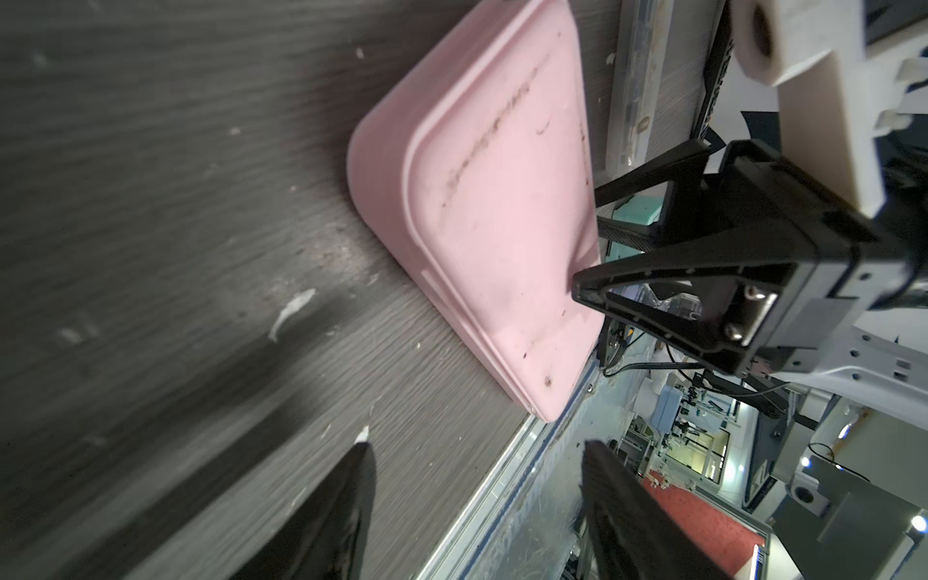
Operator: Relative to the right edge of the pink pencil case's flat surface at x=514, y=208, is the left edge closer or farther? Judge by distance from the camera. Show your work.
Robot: Normal (right, down, forward): [0.73, 0.34, -0.60]
Result: closer
